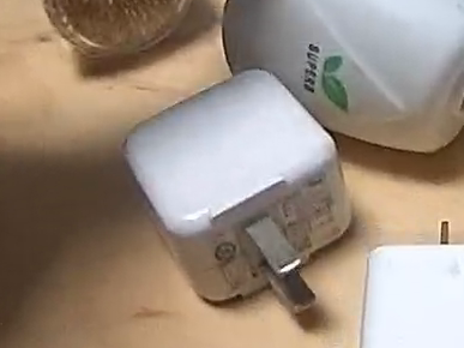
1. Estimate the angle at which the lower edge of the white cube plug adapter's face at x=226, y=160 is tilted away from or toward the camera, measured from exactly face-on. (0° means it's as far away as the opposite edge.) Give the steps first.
Normal (right, down, forward): [-0.27, -0.68, -0.68]
Result: toward the camera by 46°
